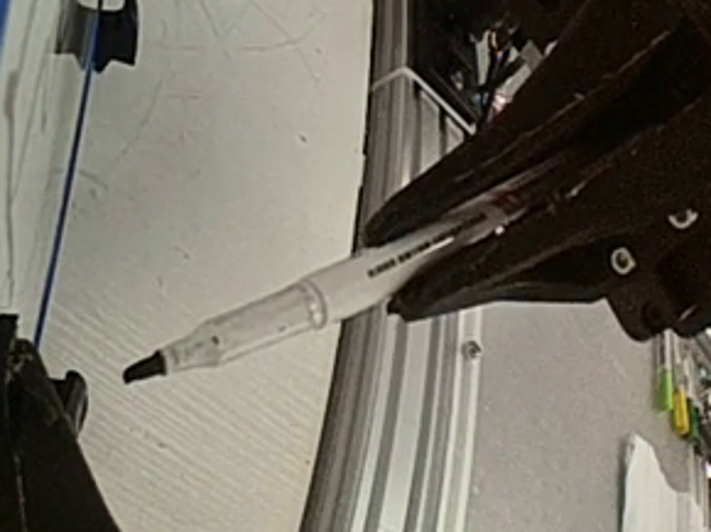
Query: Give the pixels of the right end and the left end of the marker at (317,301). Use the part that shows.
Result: (505,207) and (123,377)
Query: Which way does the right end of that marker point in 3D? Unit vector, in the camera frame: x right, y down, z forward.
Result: (0.81, -0.35, 0.48)
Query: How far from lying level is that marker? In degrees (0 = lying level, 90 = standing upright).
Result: 29°
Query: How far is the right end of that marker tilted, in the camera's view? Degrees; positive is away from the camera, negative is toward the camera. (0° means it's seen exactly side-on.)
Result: 27
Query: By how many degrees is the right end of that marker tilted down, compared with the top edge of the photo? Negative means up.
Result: -24
